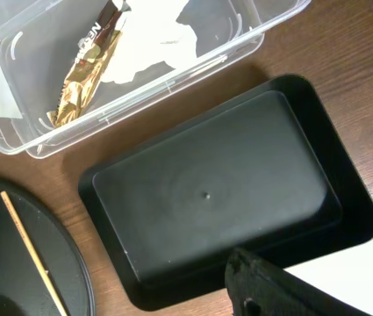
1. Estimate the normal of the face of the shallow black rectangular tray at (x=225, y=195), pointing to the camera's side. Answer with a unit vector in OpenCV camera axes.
(0.07, 0.06, -1.00)
